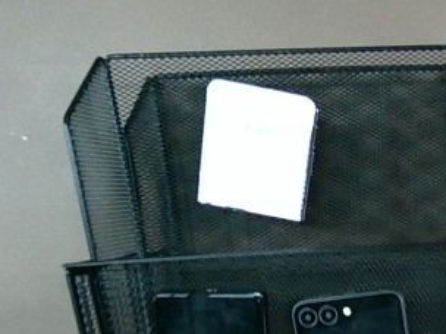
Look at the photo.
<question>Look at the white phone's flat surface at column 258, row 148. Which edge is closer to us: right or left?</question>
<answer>the right edge</answer>
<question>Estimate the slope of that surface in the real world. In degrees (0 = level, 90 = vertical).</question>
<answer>7 degrees</answer>
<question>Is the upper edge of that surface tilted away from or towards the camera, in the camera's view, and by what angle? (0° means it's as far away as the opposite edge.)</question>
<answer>towards the camera by 3 degrees</answer>
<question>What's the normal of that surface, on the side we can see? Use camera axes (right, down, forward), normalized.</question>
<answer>[-0.28, 0.08, -0.96]</answer>
